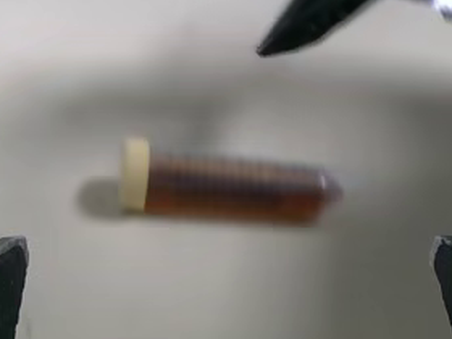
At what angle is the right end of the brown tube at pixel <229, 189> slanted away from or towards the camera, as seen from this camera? 14° away
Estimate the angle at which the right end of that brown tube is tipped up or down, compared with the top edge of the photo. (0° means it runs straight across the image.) 6° down
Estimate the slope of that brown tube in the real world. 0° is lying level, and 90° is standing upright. 4°
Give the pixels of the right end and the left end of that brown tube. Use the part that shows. <339, 201> and <121, 178>
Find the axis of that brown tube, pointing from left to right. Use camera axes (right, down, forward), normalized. x=0.97, y=0.11, z=0.23
